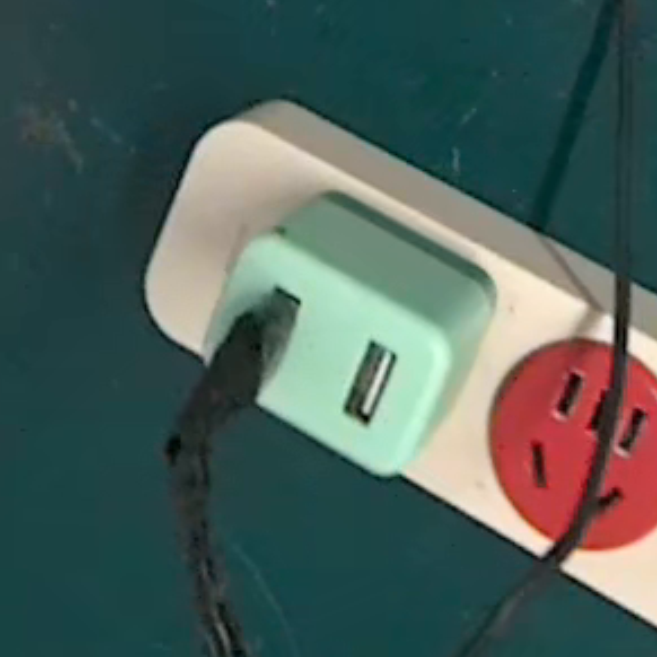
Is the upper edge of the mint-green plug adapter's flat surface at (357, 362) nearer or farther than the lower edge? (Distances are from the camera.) Nearer.
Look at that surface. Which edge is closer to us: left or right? Right.
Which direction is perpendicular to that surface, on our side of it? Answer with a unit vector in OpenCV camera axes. x=-0.19, y=0.24, z=-0.95
